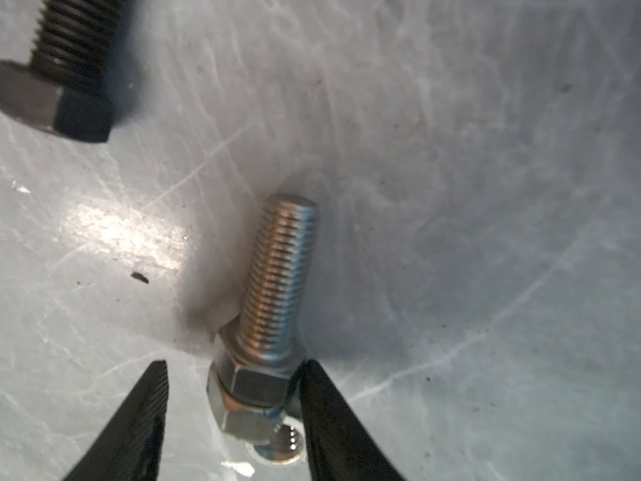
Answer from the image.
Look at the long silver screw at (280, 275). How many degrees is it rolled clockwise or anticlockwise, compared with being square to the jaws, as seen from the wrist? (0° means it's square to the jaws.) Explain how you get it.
Ends: upper (299, 196); lower (259, 359)
Axis, lower to upper (right, down, forward): x=0.27, y=-0.93, z=-0.23
Fingers: x=-0.25, y=-0.54, z=0.80
Result: clockwise by 13 deg
